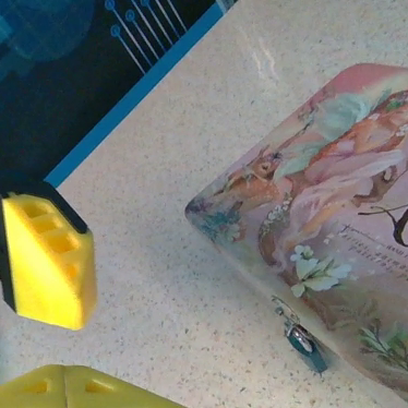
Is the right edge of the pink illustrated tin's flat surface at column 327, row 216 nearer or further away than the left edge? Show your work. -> Normal (right, down, forward): [-0.42, -0.63, -0.65]
Result: nearer
